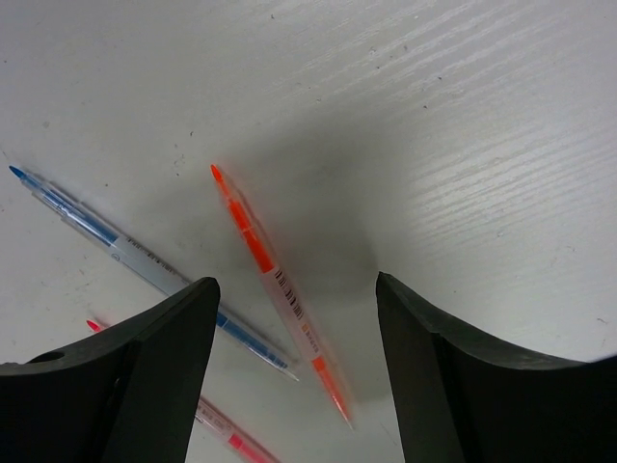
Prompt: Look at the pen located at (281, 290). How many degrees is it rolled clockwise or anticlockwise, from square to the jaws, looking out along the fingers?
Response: 24° anticlockwise

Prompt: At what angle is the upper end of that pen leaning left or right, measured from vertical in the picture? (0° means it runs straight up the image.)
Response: 28° left

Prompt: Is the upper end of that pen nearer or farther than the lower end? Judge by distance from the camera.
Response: Nearer

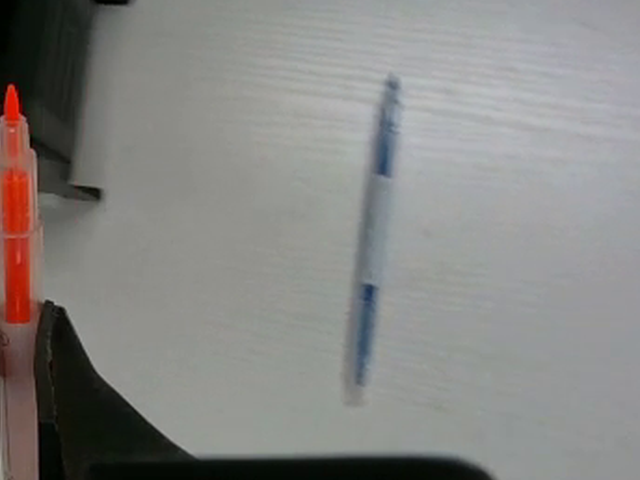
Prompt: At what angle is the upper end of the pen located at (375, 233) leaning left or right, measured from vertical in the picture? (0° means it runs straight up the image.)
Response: 7° right

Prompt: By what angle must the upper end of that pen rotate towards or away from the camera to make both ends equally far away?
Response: Turn it 5° towards the camera

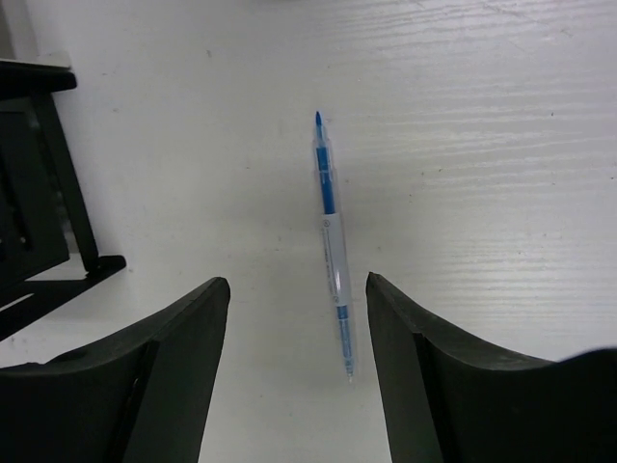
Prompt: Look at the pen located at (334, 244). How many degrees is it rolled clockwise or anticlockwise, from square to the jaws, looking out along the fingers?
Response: 8° anticlockwise

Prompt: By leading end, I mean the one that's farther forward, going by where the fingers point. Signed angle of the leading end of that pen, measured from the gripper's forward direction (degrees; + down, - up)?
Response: -57

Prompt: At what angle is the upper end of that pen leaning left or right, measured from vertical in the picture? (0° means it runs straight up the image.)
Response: 7° left

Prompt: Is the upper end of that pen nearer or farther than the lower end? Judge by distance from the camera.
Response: Nearer

